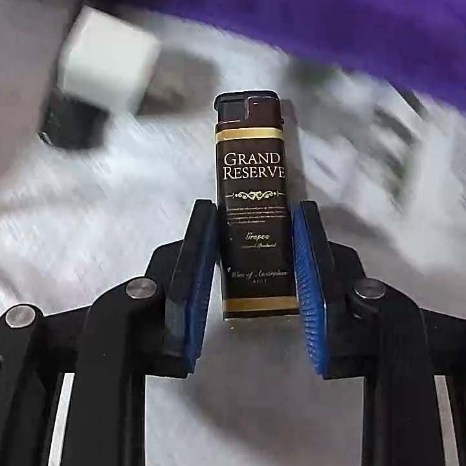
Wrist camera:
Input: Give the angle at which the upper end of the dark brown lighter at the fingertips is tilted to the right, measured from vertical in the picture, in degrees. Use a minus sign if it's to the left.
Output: -7
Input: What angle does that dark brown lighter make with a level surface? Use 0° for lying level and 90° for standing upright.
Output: 1 degree.
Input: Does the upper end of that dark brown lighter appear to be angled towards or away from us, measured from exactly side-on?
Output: Away from us.
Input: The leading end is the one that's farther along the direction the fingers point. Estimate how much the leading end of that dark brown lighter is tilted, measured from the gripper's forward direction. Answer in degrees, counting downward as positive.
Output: -45
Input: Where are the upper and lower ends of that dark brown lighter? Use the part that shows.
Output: x=240, y=91 and x=266, y=318
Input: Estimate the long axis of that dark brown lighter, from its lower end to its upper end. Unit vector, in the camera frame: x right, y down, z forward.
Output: x=-0.09, y=-0.97, z=0.22
